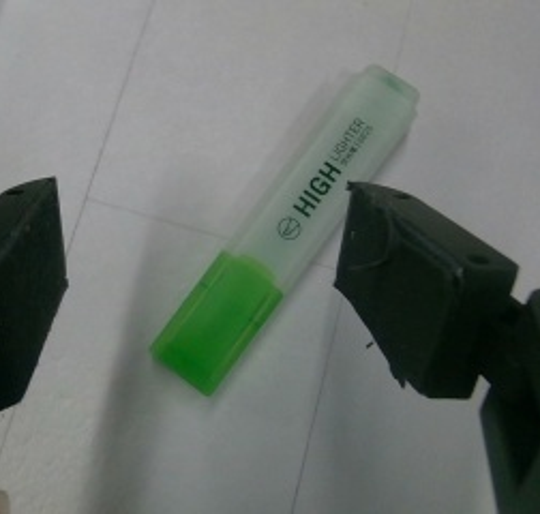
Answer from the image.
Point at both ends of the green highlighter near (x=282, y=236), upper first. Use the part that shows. (x=403, y=80) and (x=176, y=373)
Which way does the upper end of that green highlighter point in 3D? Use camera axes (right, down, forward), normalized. (0.59, -0.78, 0.21)
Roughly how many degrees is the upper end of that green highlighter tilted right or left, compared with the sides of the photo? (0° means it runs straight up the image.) Right by 38°
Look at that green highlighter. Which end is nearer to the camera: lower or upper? The lower end
